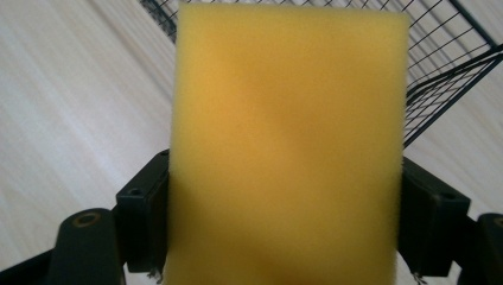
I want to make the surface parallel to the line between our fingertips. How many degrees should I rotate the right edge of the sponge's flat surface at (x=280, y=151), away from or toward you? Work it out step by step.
Normal (right, down, forward): (0.00, 0.09, -1.00)
Line between the fingertips: (1.00, 0.01, 0.01)
Result: Turn it 1 deg away from me.
